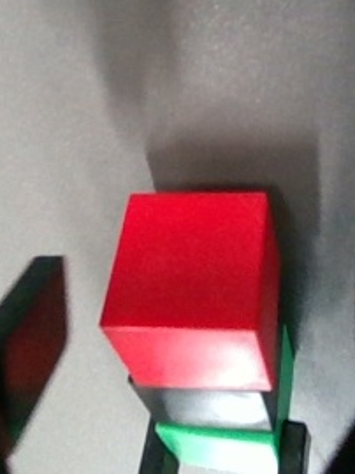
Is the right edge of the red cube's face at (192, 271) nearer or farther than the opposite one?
Nearer.

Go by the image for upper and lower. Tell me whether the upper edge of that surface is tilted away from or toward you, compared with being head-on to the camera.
Away.

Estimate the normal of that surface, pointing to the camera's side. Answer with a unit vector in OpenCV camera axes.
[-0.19, -0.47, -0.86]

